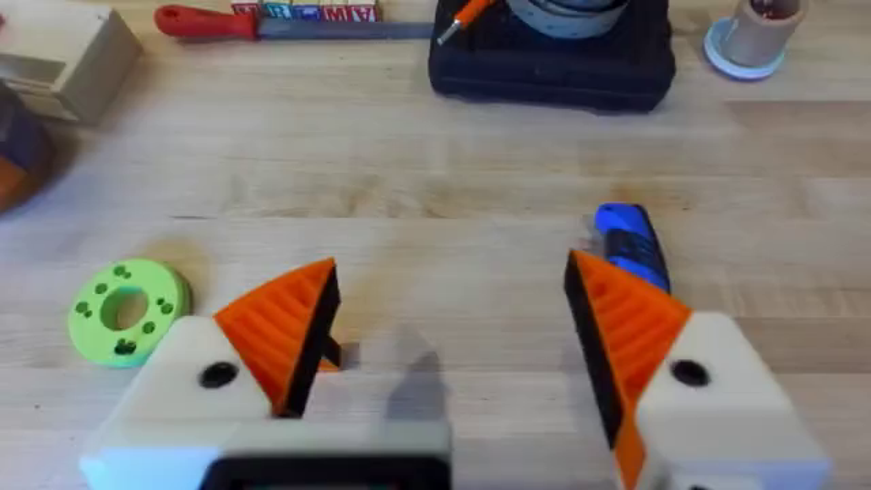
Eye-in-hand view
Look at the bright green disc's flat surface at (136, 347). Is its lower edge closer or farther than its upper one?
Closer
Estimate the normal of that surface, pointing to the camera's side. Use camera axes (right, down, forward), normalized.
[-0.01, -0.40, -0.92]
